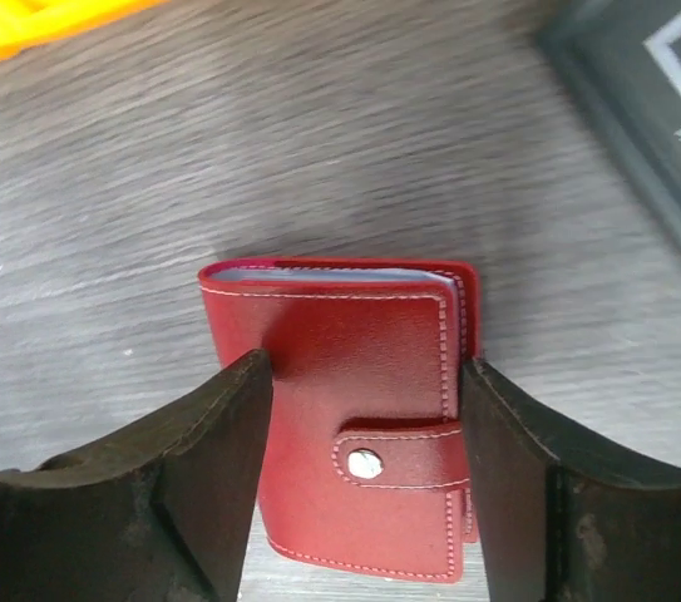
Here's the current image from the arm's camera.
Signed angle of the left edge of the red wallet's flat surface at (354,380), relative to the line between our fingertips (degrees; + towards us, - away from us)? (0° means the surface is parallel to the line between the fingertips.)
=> -15
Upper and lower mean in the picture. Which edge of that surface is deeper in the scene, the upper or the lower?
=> Lower.
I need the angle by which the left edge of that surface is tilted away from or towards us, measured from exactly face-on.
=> Away by 20°.
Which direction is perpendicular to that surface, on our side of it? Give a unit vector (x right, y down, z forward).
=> (-0.31, 0.41, -0.86)
